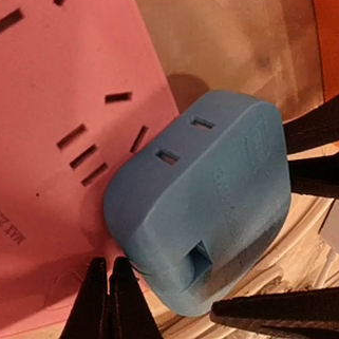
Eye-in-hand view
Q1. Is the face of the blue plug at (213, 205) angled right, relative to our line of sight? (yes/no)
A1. Yes.

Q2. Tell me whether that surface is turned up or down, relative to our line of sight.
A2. Down.

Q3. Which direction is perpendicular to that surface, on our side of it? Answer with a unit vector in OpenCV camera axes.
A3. [0.63, 0.35, -0.69]

